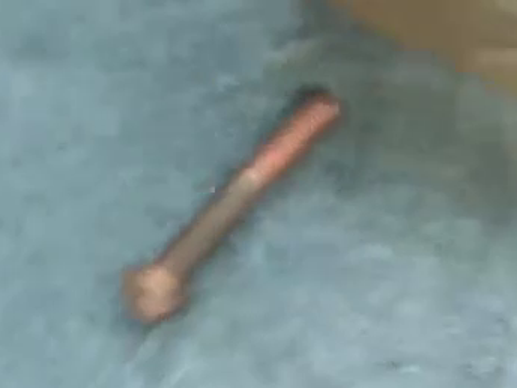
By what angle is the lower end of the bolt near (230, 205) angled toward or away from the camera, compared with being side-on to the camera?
Toward the camera by 3°.
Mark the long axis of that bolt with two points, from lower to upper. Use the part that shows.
(132, 316) and (330, 92)
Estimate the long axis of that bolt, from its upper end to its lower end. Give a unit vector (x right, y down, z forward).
[-0.67, 0.74, -0.09]
